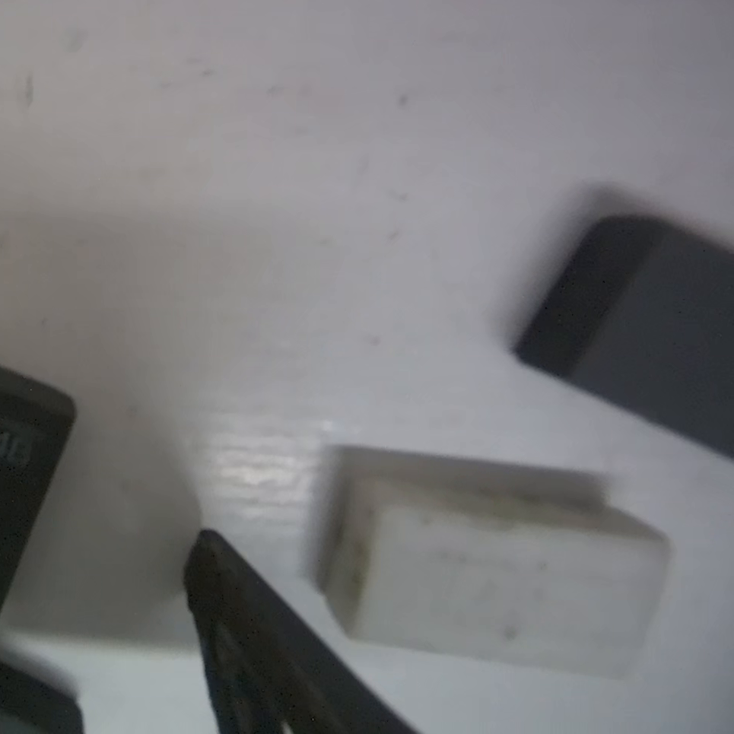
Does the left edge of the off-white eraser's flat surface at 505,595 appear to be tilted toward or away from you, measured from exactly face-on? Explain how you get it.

Normal (right, down, forward): x=0.46, y=0.32, z=-0.83
Result: toward me

